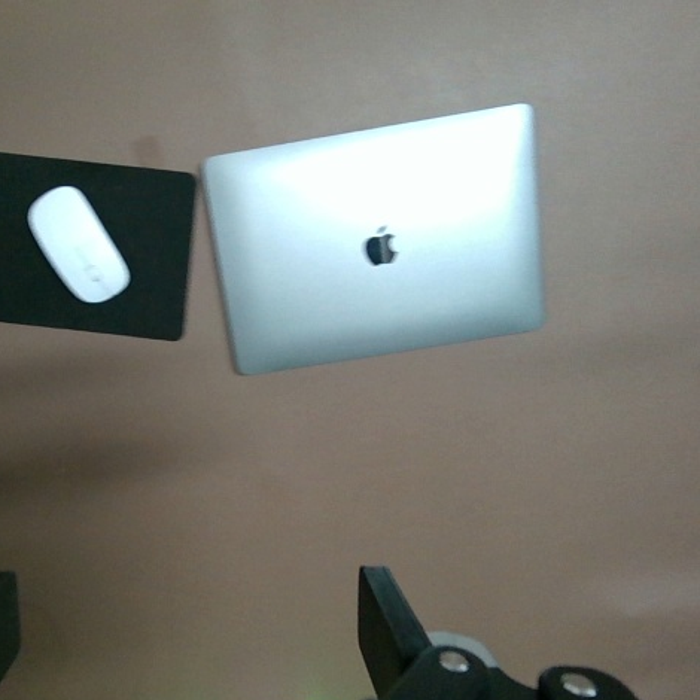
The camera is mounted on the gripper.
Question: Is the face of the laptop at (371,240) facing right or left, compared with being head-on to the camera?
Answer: right

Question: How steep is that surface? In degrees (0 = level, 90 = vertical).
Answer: 0°

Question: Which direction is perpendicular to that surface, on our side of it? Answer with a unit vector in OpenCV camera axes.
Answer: (0.19, 0.20, -0.96)

